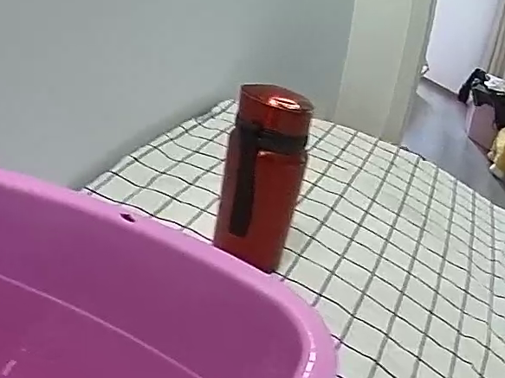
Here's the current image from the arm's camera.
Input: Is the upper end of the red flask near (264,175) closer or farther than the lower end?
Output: closer
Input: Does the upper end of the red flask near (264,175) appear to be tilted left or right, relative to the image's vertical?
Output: right
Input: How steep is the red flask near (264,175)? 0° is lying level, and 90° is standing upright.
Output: 87°
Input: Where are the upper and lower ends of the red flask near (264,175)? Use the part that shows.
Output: (280,86) and (243,265)
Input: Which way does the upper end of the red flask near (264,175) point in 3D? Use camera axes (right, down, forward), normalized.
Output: x=0.22, y=-0.88, z=-0.43
